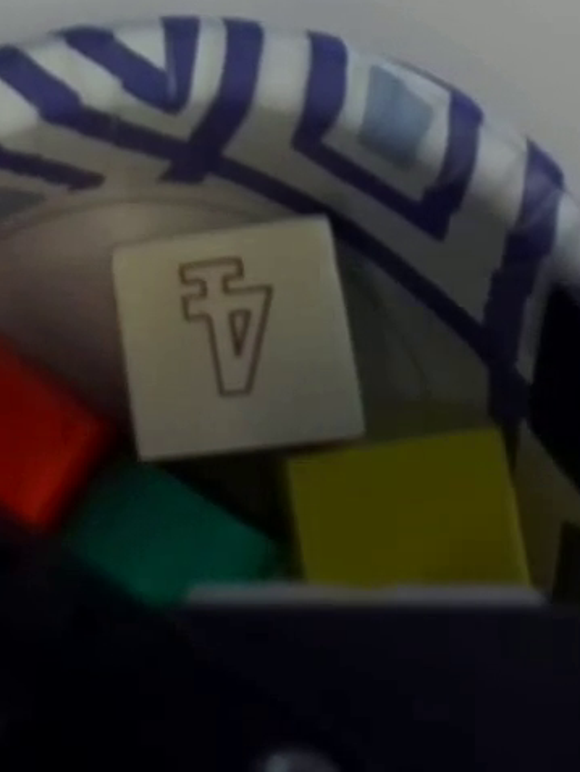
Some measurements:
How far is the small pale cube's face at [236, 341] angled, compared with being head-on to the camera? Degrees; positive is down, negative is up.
7
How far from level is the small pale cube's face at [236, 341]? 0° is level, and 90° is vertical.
11 degrees
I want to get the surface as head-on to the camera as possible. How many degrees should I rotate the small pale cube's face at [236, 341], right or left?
Turn it 2 degrees left
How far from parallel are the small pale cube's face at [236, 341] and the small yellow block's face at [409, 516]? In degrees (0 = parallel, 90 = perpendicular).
11 degrees
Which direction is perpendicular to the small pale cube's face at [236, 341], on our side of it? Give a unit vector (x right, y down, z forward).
[0.08, 0.15, -0.98]
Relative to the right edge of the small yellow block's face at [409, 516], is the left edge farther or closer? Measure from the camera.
Closer
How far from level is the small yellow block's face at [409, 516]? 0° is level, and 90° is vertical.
13 degrees
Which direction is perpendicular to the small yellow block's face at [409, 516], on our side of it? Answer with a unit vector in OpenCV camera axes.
[0.18, 0.00, -0.98]
